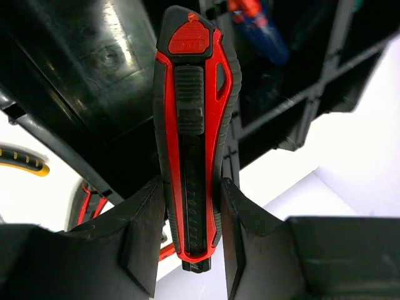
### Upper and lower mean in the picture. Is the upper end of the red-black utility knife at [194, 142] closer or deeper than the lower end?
closer

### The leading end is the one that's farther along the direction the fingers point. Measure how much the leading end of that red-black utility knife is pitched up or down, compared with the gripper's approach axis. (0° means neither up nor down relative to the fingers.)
up by 66 degrees

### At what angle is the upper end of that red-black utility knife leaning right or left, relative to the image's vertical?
right by 1 degree

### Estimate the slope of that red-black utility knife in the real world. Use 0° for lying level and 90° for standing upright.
20 degrees

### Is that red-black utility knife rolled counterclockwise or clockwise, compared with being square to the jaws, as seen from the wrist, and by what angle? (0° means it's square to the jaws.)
clockwise by 3 degrees

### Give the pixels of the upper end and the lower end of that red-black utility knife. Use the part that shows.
[198, 6] and [191, 272]

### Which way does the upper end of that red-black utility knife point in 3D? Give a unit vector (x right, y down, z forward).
x=0.03, y=-0.90, z=-0.44

